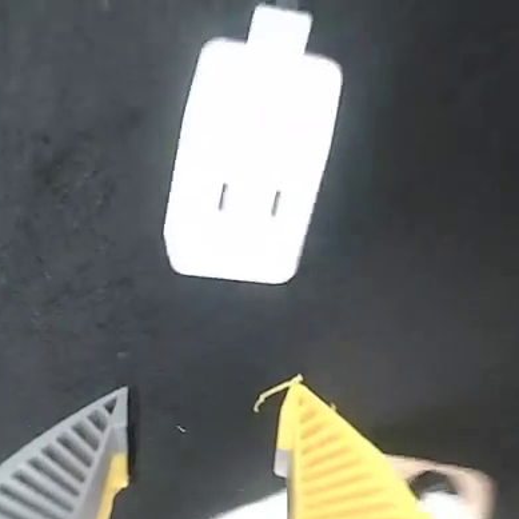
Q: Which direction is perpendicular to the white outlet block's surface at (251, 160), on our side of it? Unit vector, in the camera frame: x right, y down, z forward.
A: (0.24, 0.49, -0.84)
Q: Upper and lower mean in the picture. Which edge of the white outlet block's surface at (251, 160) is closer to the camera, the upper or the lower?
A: upper
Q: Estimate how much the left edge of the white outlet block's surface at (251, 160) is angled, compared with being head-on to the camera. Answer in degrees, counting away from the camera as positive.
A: -14
